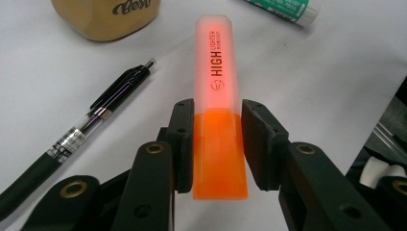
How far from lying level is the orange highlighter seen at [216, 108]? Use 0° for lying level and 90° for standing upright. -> 7°.
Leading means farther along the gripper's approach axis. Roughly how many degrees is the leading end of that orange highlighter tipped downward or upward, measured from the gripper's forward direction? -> Up by 43°.
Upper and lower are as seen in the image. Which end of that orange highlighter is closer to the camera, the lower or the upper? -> Lower.
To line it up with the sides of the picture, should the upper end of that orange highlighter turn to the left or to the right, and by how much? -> Turn it right by 3°.
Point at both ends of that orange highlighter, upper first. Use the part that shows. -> [212, 15] and [220, 199]
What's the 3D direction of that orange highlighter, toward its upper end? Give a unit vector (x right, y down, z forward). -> (-0.01, -0.87, 0.48)
